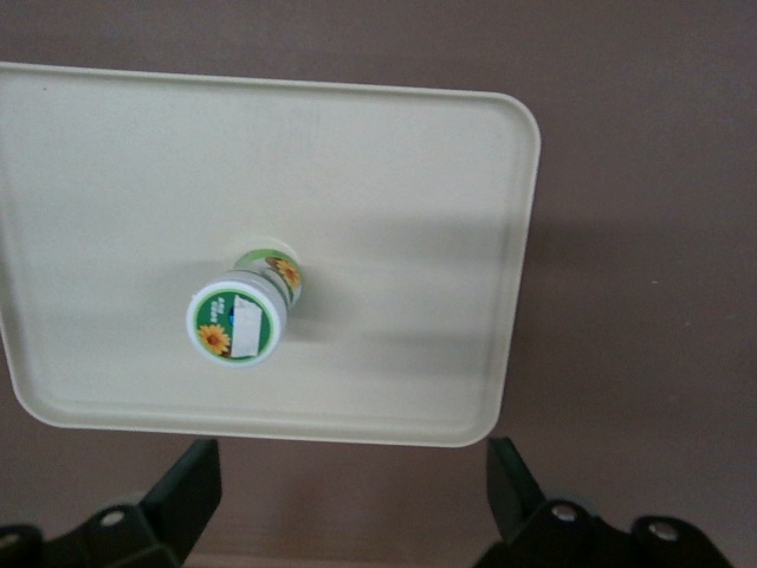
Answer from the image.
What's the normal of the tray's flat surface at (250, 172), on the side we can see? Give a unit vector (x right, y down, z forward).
[0.00, 0.31, -0.95]
